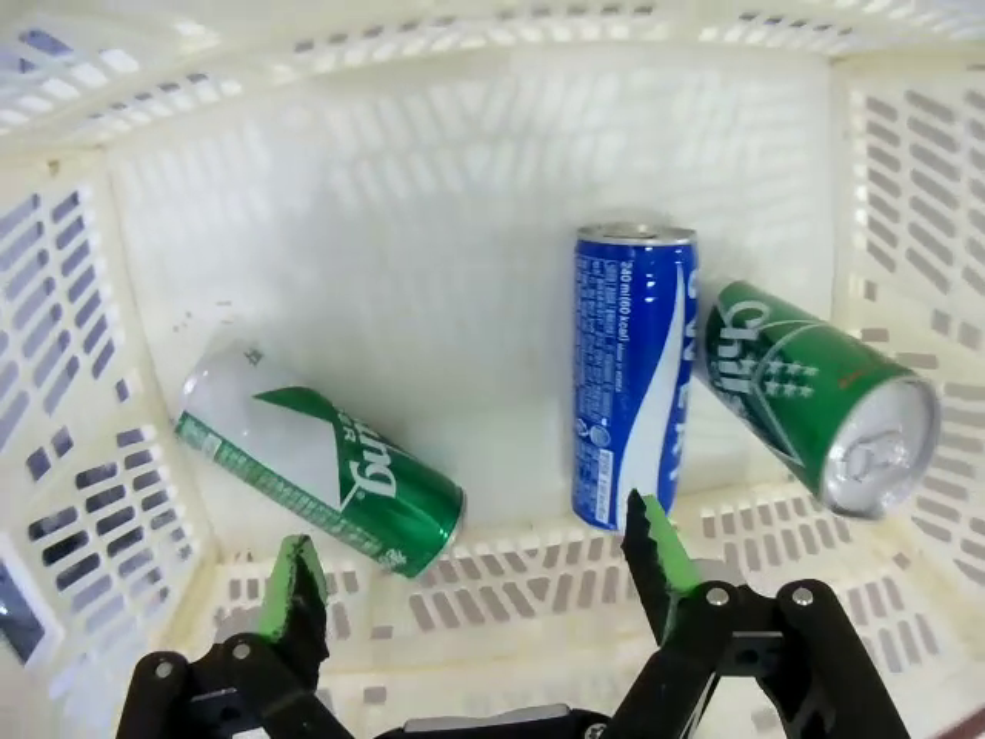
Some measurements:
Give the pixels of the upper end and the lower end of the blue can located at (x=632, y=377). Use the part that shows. (x=641, y=223) and (x=615, y=530)
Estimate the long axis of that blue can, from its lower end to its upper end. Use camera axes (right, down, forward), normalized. (-0.01, -0.94, -0.35)
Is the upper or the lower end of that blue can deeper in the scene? lower
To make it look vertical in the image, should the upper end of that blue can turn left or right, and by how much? turn it 5° left
